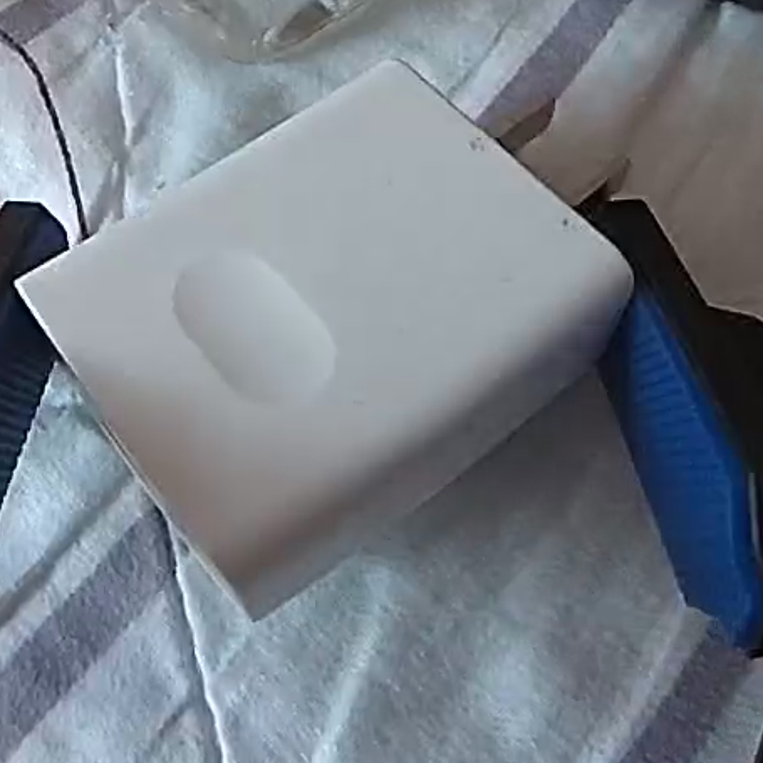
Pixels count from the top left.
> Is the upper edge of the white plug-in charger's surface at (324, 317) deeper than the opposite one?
Yes
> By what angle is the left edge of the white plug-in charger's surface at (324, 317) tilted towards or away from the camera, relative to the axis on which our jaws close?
Away from the camera by 1°
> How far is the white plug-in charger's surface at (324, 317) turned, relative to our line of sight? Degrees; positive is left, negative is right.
0
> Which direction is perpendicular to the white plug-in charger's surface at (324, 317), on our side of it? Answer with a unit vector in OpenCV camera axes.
[0.04, -0.39, -0.92]
